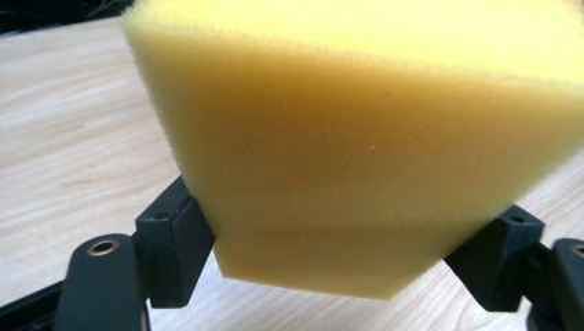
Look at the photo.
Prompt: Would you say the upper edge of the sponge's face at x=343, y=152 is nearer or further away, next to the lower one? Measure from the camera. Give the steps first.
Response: Normal (right, down, forward): x=-0.14, y=0.78, z=-0.62
Result: nearer

